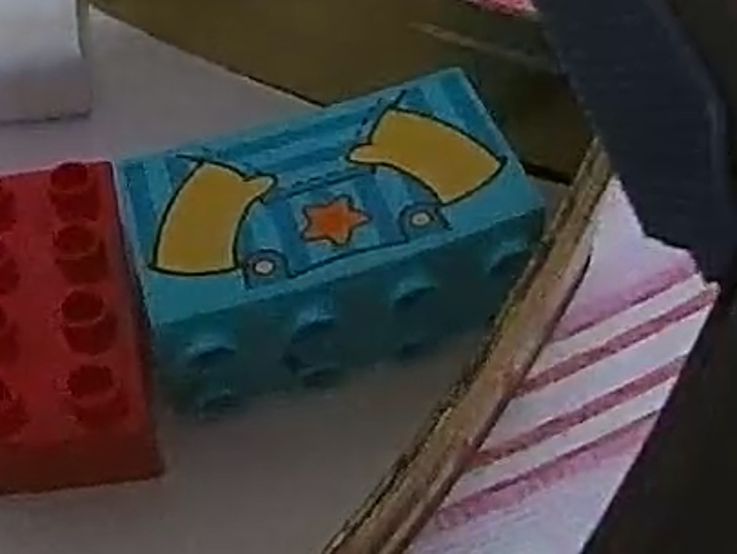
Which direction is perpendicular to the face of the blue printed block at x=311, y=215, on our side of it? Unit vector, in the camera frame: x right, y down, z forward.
x=-0.04, y=-0.57, z=-0.82
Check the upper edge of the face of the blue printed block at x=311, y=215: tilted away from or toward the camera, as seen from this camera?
Away from the camera
